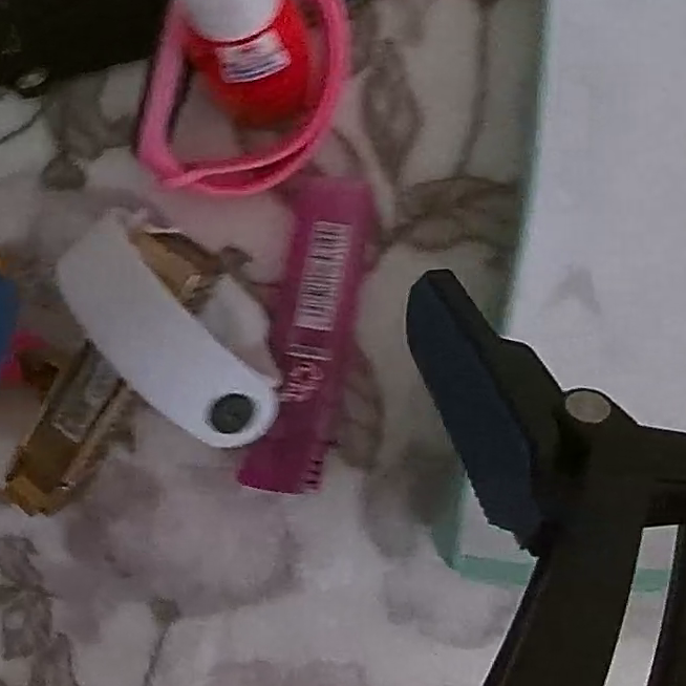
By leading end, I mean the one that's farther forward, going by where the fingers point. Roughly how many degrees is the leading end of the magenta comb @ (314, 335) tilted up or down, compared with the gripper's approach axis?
55 degrees up.

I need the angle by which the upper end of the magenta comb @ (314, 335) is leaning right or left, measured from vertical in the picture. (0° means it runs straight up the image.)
8 degrees right.

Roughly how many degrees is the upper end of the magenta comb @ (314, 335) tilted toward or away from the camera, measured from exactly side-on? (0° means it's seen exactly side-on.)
0 degrees.

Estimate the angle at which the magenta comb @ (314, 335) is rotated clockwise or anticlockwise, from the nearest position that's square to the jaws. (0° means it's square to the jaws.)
11 degrees clockwise.

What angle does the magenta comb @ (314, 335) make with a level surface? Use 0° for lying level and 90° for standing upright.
1 degree.

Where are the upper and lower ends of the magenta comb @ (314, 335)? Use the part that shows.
(335, 174) and (287, 494)

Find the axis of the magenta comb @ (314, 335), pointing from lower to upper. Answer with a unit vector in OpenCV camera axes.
x=0.13, y=-0.99, z=0.00

